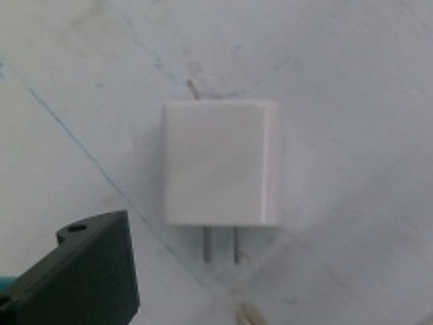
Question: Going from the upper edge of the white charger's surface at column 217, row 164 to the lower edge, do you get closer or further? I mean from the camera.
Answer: Closer

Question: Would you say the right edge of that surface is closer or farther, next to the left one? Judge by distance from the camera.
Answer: Closer

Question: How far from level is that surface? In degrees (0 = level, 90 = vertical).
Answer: 1°

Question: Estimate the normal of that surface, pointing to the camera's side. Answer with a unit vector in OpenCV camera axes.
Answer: [-0.26, -0.15, -0.95]

